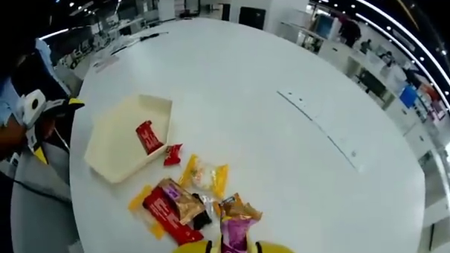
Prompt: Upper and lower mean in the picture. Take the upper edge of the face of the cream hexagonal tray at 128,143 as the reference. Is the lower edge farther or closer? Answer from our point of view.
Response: closer

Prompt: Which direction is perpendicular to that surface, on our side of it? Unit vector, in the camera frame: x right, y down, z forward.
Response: x=0.03, y=-0.66, z=-0.75

